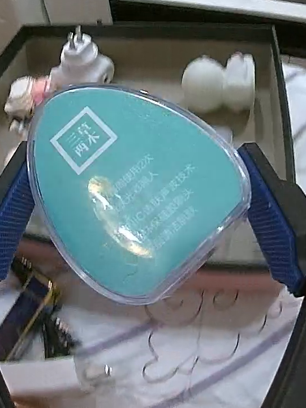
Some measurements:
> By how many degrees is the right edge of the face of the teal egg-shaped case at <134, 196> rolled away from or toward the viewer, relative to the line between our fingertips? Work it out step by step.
Normal (right, down, forward): [-0.12, -0.29, -0.95]
Line between the fingertips: [1.00, -0.01, 0.05]
Result: toward by 9 degrees
